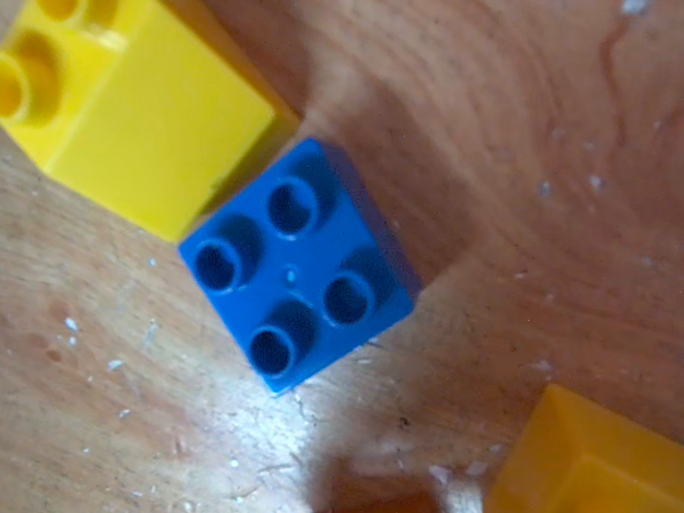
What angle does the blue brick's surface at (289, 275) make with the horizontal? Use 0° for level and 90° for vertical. 3°
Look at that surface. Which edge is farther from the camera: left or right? Left
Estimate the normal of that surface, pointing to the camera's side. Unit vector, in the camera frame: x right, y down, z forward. (-0.22, 0.14, -0.97)
